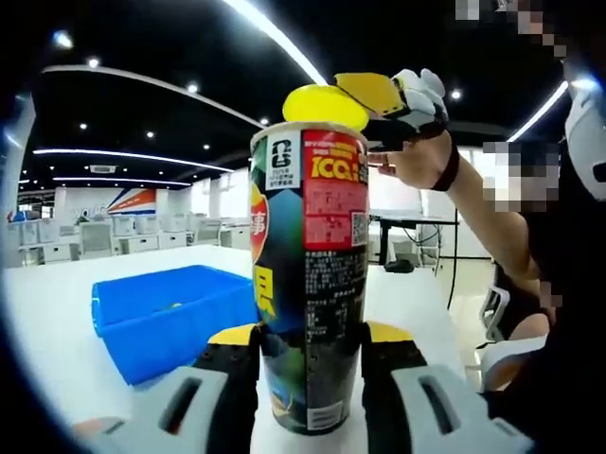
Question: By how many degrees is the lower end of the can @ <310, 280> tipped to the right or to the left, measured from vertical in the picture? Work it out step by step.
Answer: Ends: lower <309, 433>; upper <311, 122>
Result: 0 degrees

